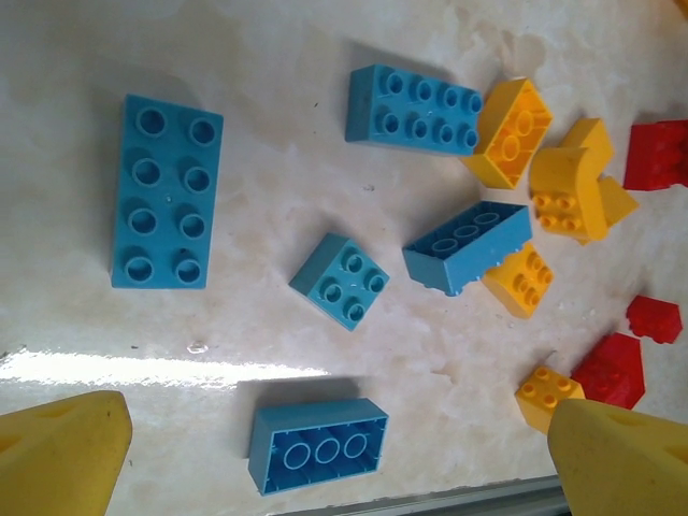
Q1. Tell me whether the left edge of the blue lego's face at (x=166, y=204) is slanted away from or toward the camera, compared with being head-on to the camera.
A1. toward the camera

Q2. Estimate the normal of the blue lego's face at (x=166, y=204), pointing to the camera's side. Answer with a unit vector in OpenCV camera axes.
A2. x=0.53, y=0.19, z=-0.82

